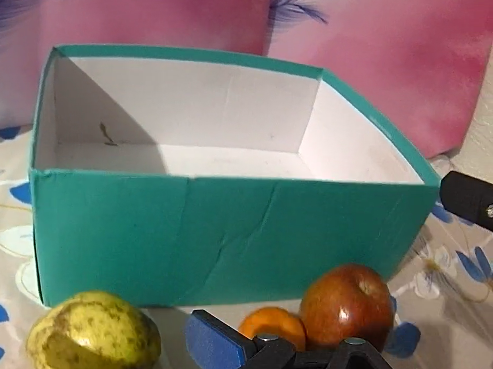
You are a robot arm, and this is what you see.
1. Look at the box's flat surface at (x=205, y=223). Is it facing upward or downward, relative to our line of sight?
downward
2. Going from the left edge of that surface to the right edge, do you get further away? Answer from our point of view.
yes
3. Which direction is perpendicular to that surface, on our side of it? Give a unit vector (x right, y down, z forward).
[0.32, 0.61, -0.72]
